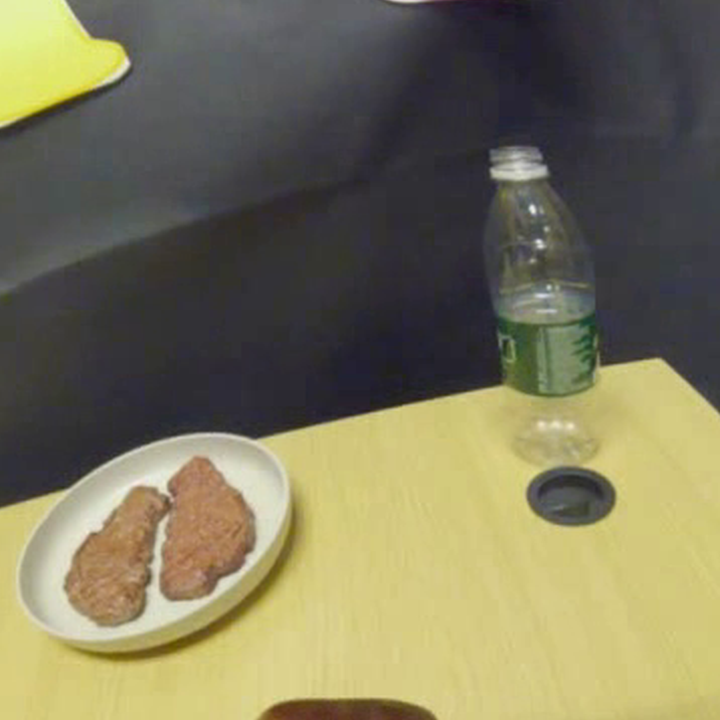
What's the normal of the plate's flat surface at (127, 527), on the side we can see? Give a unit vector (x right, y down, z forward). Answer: (-0.27, -0.83, -0.48)
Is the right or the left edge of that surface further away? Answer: left
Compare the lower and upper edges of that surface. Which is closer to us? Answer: lower
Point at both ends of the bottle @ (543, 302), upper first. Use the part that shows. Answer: (515, 145) and (553, 463)
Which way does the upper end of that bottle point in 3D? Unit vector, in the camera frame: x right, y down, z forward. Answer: (-0.16, -0.95, -0.27)
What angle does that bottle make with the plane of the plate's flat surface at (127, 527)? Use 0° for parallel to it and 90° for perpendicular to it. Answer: 75 deg
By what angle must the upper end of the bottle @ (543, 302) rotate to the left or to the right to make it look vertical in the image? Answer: turn it 7 deg right
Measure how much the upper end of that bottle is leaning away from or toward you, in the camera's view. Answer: 12 deg toward
